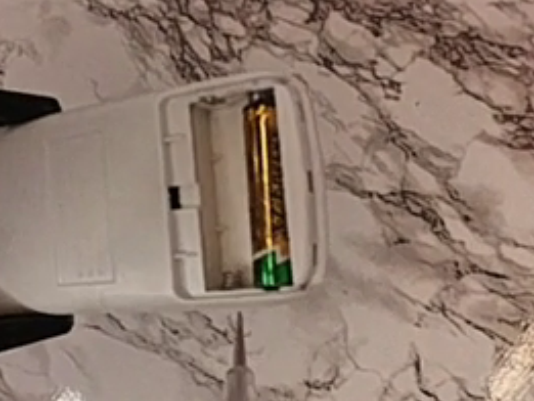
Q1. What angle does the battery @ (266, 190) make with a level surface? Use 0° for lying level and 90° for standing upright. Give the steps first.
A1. Ends: upper (258, 91); lower (274, 289)
Axis, lower to upper (right, down, forward): (-0.08, -0.99, 0.07)
Up: (-0.27, -0.27, -0.92)
Result: 13 deg.

